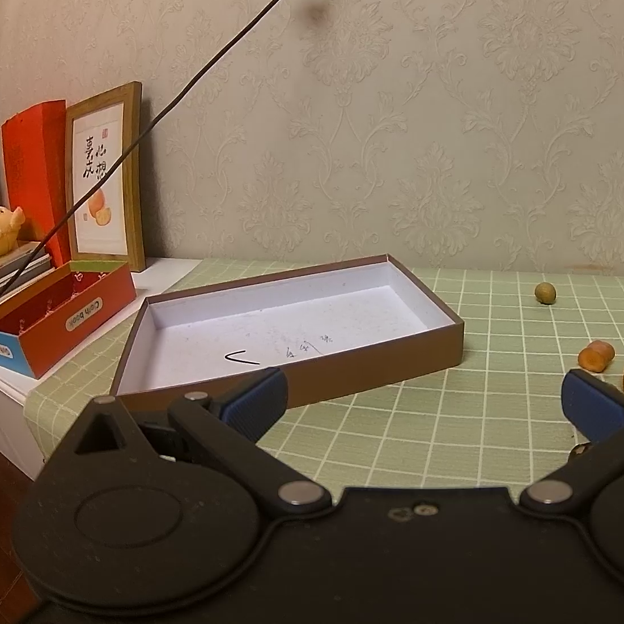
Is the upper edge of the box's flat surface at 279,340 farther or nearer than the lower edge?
farther
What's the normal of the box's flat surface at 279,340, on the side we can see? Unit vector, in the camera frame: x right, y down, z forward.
(-0.13, -0.88, -0.46)
